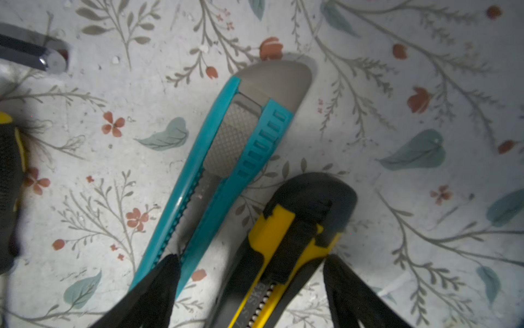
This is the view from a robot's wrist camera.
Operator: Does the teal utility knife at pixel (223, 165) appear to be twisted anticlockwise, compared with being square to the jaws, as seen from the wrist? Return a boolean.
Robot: false
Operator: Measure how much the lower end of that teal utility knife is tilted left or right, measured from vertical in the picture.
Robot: 32° left
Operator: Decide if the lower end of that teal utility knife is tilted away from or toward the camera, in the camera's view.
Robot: away
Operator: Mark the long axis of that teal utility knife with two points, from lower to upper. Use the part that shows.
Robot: (142, 294) and (292, 54)
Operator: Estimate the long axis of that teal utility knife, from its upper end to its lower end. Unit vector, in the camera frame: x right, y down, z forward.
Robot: x=-0.57, y=0.79, z=0.20
